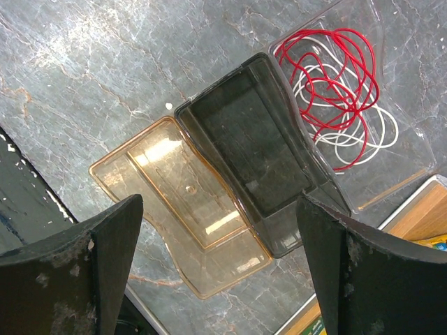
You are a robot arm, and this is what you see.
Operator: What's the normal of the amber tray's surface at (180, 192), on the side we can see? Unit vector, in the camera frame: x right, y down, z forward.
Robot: x=0.06, y=0.31, z=-0.95
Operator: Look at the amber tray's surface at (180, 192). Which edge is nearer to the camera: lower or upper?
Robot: Upper.
